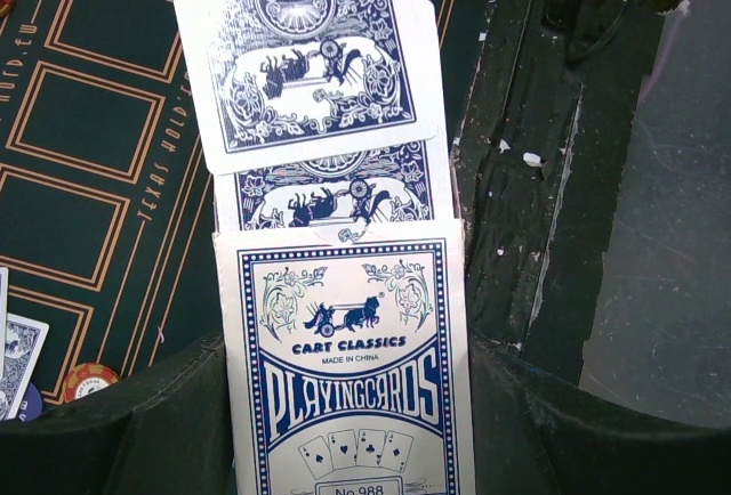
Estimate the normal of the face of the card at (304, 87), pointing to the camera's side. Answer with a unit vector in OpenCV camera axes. [0.10, -0.10, -0.99]
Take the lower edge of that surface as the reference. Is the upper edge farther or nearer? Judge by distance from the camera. Farther
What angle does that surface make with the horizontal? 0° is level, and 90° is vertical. 4 deg
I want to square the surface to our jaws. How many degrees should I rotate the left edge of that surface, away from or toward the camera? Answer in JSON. {"turn": "away", "degrees": 5}
